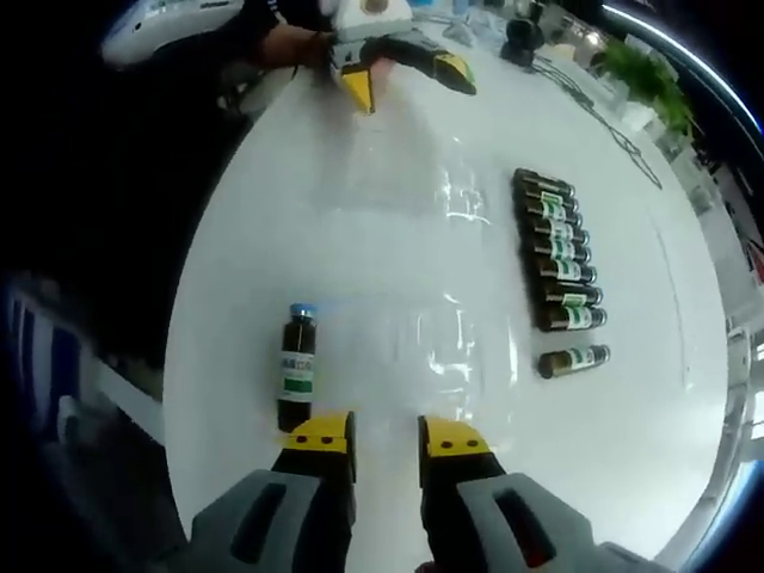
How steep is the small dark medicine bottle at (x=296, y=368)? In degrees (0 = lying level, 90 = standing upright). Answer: 8 degrees
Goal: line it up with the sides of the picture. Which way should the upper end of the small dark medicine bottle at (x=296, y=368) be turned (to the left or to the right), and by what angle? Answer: turn it 6 degrees to the left
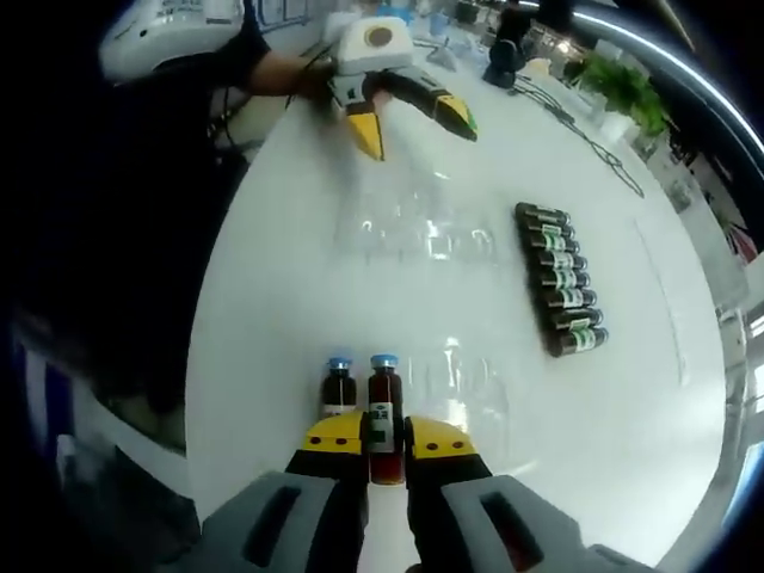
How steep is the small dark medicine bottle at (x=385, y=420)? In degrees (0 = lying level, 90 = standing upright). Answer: 6 degrees
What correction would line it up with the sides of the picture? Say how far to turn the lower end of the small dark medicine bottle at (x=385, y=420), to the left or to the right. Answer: turn it 2 degrees to the left
